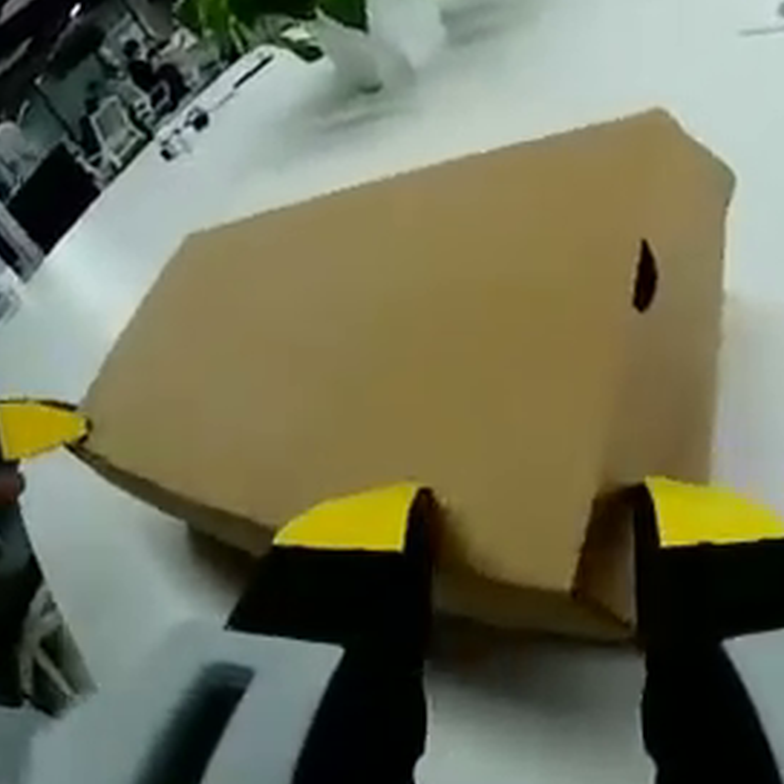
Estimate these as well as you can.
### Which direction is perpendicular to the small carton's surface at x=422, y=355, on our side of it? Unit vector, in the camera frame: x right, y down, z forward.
(-0.59, -0.49, -0.64)

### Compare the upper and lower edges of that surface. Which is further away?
Upper

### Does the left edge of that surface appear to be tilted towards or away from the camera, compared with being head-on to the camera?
Away

